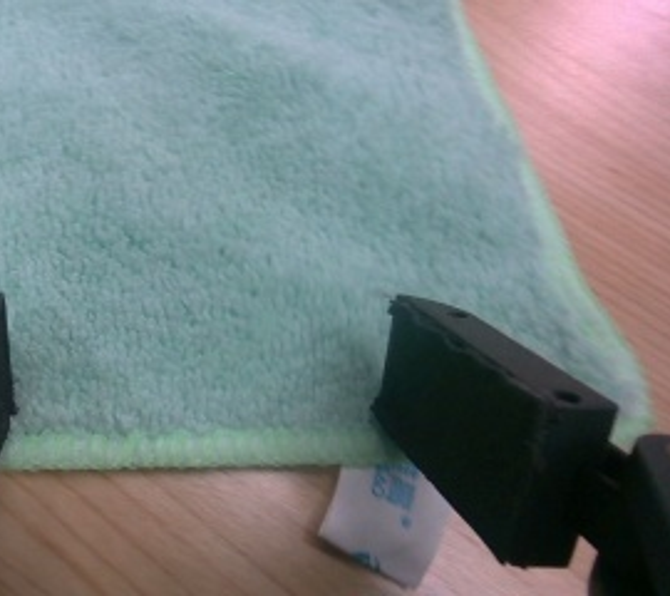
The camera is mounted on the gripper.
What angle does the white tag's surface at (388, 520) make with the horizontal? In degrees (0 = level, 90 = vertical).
1°
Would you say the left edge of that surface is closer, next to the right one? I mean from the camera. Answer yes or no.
yes
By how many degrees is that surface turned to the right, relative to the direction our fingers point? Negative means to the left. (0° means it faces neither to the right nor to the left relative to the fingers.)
2
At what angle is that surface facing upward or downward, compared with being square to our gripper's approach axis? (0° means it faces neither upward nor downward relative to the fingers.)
upward by 39°
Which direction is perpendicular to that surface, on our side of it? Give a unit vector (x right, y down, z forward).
[0.34, -0.37, -0.87]
